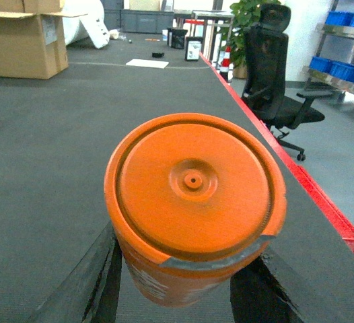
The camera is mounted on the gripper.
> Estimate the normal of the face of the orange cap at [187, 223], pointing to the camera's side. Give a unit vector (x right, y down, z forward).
x=0.10, y=-0.36, z=-0.93
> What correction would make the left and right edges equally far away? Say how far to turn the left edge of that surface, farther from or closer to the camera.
Turn it farther from the camera by 8 degrees.
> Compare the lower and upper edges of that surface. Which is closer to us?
The lower edge.
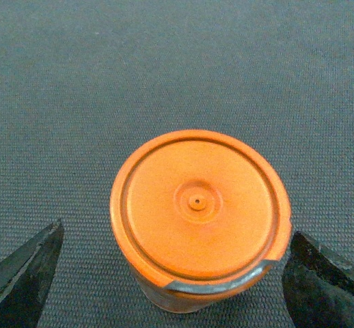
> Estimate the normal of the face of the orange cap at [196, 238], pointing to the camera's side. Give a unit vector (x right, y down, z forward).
x=0.09, y=-0.47, z=-0.88
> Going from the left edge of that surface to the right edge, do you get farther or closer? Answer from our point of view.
Farther.
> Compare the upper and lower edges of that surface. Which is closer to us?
The lower edge.
